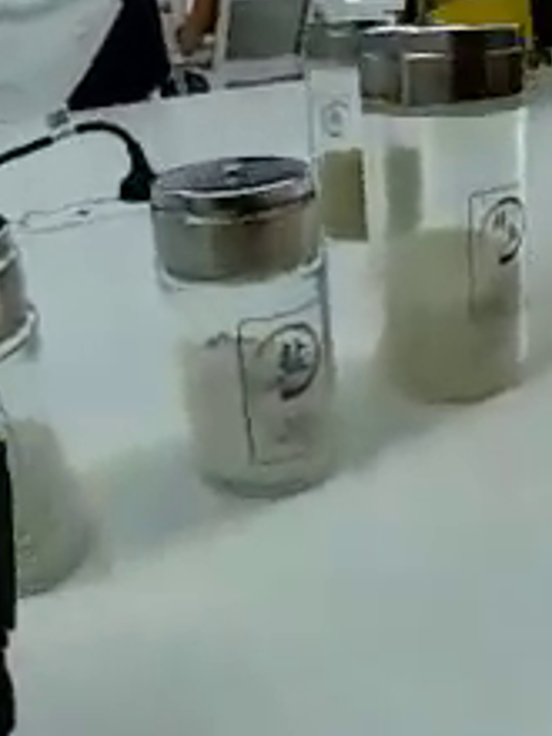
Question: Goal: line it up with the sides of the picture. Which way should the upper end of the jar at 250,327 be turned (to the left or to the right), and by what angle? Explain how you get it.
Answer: Ends: upper 238,157; lower 268,495
Result: turn it 5° to the right

